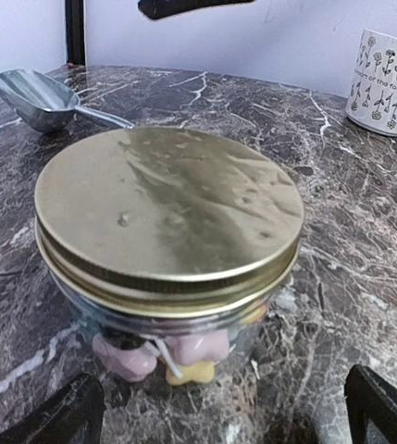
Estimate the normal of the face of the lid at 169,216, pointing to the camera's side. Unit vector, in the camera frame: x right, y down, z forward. (0.11, -0.77, -0.62)
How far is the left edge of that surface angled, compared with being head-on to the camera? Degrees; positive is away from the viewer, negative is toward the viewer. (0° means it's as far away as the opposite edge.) -5
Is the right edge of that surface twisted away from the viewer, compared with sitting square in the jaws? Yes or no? yes
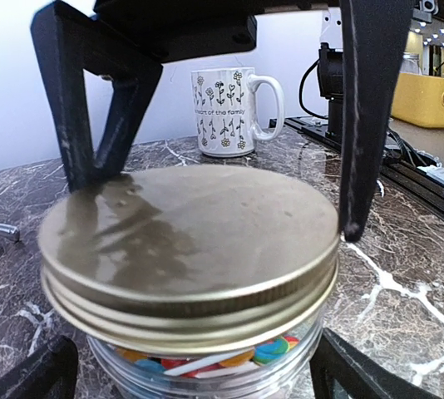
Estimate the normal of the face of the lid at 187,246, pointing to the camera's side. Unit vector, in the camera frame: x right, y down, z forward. (-0.02, -0.93, -0.37)
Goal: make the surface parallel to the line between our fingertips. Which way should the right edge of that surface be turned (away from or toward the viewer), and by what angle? turn it away from the viewer by 2°
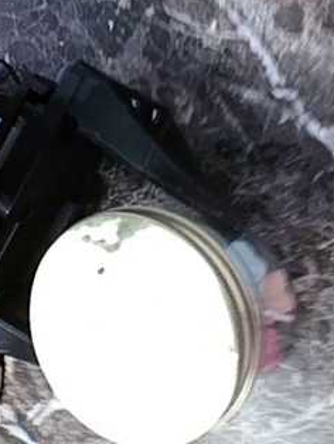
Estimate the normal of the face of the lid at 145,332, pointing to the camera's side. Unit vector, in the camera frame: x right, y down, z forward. (-0.53, -0.01, -0.85)
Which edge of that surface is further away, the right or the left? left
